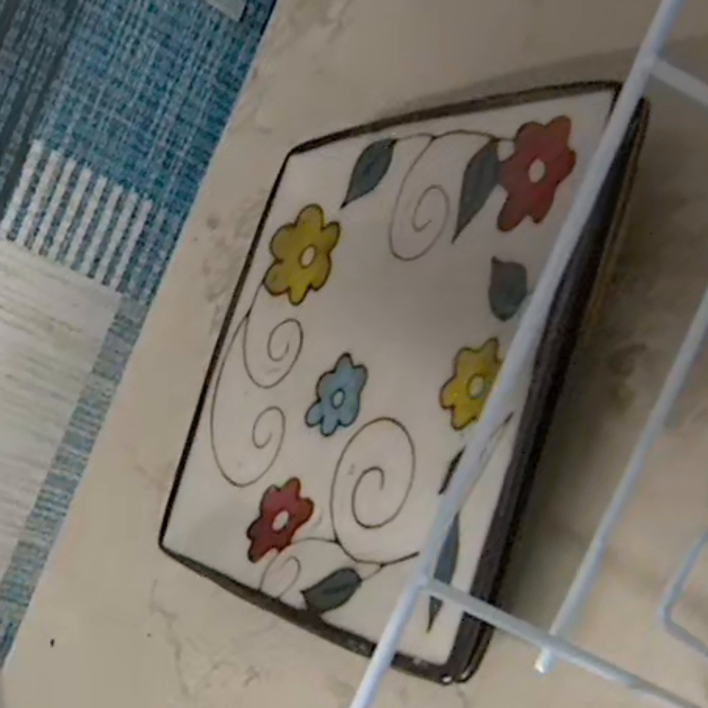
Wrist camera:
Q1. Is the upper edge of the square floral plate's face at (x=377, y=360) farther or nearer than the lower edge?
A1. Farther

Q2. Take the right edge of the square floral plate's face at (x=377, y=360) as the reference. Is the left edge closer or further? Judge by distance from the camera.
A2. Further

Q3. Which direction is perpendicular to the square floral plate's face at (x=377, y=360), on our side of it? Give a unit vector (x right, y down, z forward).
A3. x=-0.72, y=-0.34, z=-0.61

